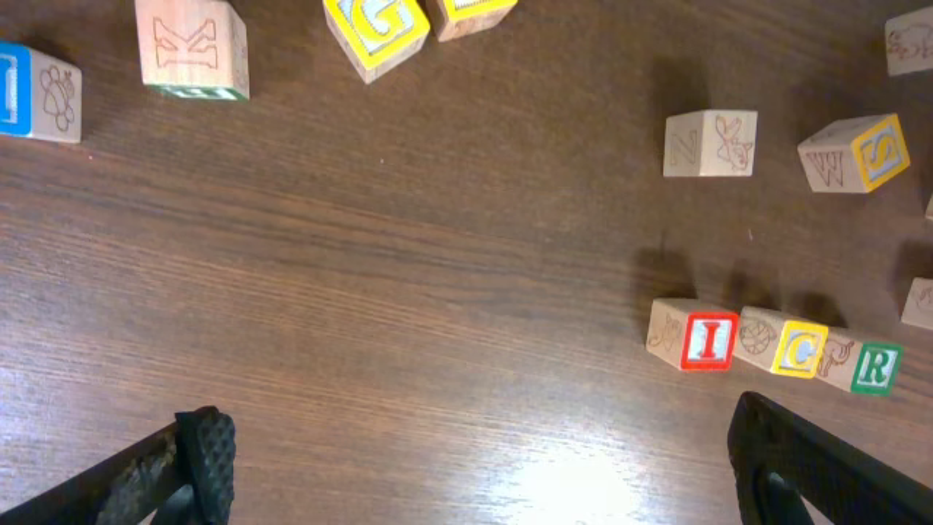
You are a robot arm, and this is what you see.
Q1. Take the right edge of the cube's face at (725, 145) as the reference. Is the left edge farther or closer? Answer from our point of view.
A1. Closer.

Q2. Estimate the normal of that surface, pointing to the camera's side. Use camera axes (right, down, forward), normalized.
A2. (0.18, 0.18, -0.97)

